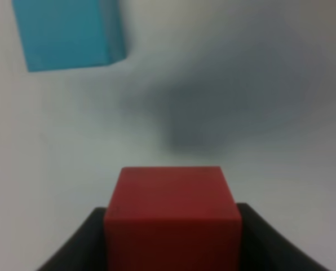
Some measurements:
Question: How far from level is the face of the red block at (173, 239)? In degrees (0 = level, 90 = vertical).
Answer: 7°.

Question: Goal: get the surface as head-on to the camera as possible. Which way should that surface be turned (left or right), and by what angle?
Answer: Turn it 3° left.

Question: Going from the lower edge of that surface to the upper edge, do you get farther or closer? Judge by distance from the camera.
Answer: Closer.

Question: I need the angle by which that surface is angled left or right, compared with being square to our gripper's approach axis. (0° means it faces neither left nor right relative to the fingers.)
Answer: 2° left.

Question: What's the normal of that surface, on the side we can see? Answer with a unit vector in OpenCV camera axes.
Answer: (0.03, 0.23, -0.97)

